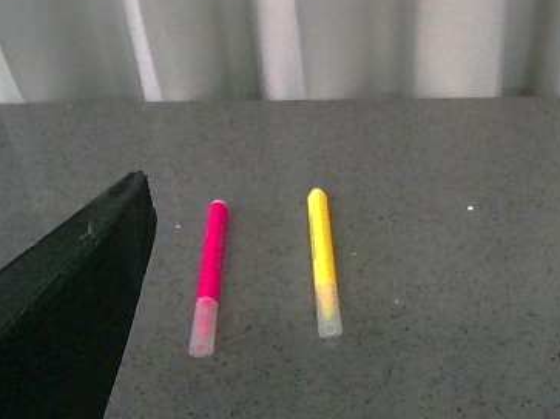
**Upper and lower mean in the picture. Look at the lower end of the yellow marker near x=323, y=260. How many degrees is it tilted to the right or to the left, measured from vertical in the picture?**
right by 5 degrees

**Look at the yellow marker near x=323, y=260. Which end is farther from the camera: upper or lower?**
upper

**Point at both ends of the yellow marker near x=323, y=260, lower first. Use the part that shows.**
x=329, y=337 and x=317, y=188

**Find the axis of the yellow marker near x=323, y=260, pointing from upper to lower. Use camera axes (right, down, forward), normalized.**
[0.01, 0.69, -0.72]

